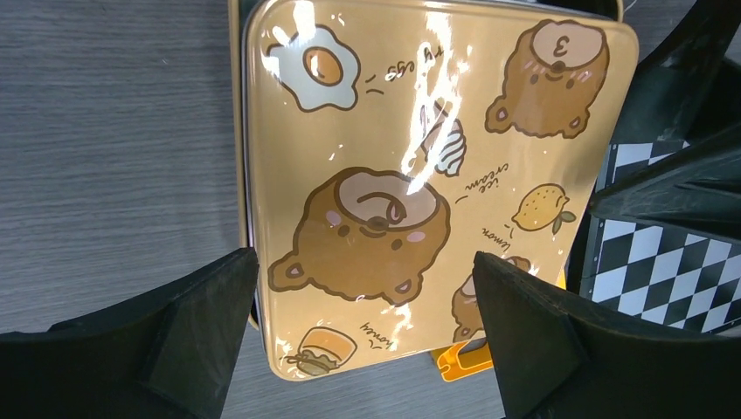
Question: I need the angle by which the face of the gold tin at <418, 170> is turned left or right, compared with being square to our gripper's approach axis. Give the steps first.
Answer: Normal (right, down, forward): (0.32, 0.43, -0.84)
Fingers: (0.00, -0.76, 0.65)
Result: Right by 20°

